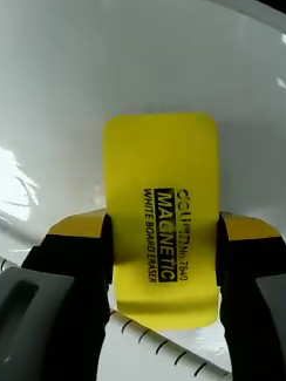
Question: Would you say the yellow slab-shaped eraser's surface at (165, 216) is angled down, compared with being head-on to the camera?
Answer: yes

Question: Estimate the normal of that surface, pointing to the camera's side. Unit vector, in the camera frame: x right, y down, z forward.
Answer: [-0.08, 0.11, -0.99]

